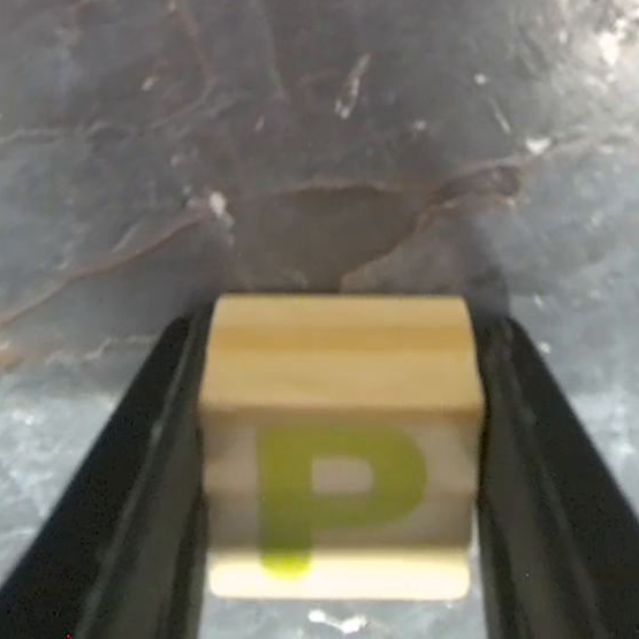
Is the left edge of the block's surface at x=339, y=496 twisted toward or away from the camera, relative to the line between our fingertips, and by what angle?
0 degrees
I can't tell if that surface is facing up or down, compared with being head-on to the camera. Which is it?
down
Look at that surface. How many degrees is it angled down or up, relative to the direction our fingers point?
11 degrees up
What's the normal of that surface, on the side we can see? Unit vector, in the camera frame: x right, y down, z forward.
x=-0.02, y=0.66, z=-0.75
